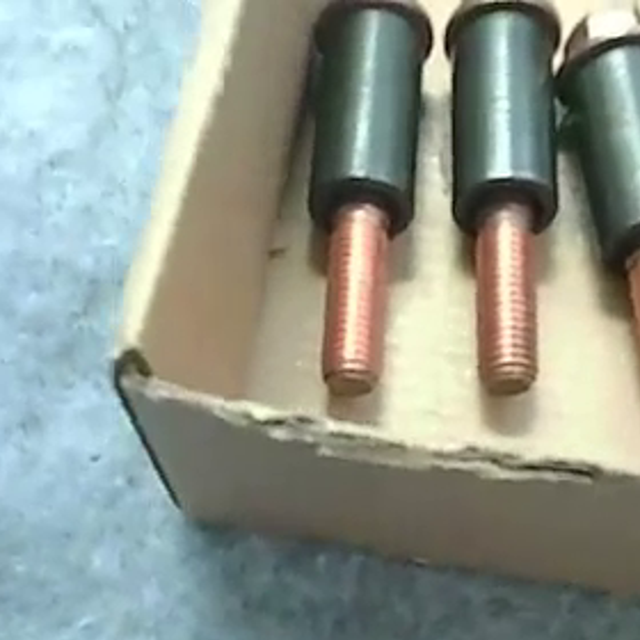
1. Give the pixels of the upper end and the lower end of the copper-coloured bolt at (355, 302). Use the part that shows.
(360, 204) and (352, 397)
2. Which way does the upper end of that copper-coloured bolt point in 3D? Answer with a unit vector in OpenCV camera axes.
[0.05, -0.90, 0.44]
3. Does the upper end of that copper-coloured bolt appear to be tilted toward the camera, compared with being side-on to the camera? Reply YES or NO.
NO
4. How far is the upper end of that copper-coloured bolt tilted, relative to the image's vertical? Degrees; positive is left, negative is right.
-2
